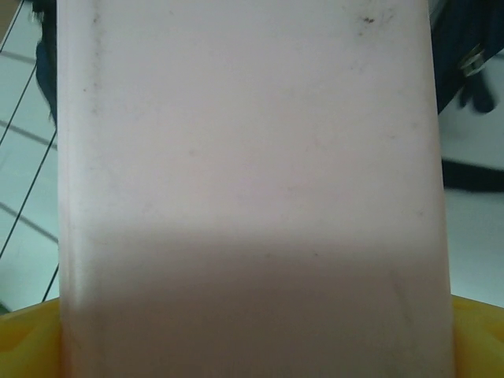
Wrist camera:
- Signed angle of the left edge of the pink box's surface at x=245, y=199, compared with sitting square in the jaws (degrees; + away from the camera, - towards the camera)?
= -1
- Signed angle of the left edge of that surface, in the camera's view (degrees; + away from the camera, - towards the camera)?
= 1
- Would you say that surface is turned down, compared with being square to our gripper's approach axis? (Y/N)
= N
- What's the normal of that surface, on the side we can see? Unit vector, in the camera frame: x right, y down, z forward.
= (0.00, -0.10, -1.00)
